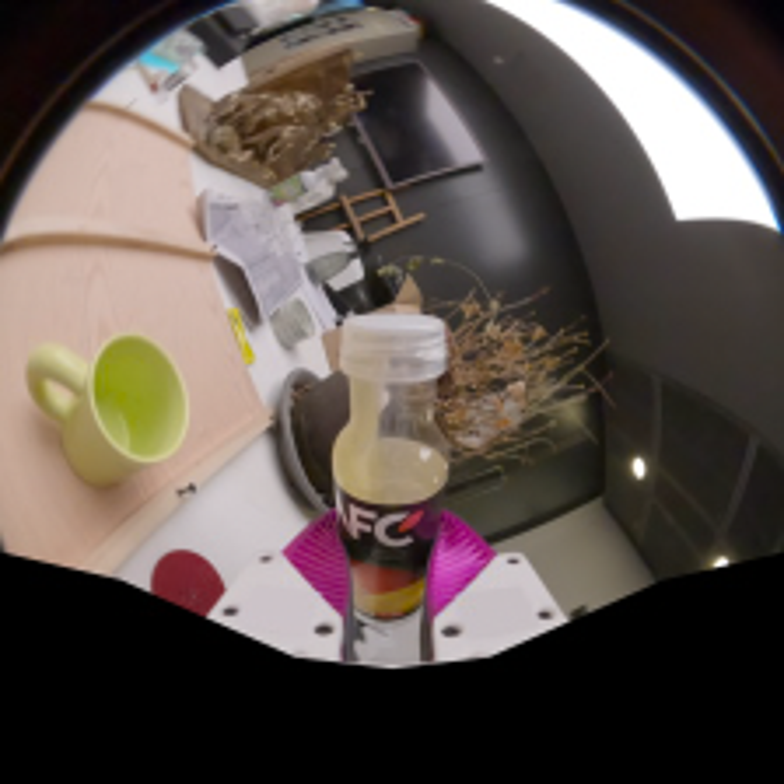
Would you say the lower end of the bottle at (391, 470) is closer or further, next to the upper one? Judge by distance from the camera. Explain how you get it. Ends: lower (390, 621); upper (393, 315)
Axis, upper to lower (right, down, forward): [-0.01, 0.97, 0.23]
Result: Further.
